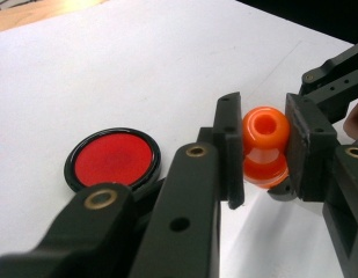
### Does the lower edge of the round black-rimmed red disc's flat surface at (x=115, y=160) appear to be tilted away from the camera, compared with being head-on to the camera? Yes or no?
no

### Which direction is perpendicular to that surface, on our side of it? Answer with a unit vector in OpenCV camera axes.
(-0.03, -0.65, -0.76)

